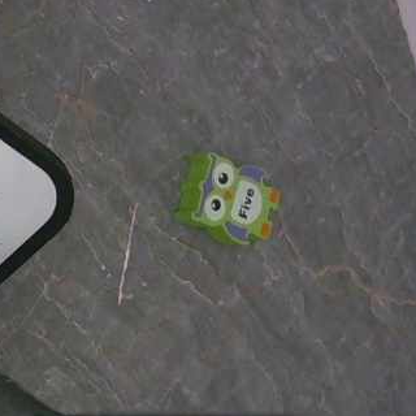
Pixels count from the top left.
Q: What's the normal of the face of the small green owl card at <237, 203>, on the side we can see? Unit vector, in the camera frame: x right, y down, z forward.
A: (0.67, 0.00, -0.75)
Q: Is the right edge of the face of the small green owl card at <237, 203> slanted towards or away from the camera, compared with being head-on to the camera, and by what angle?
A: 44 degrees away.
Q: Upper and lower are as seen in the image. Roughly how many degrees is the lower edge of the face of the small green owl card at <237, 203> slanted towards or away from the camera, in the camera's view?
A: 0 degrees.
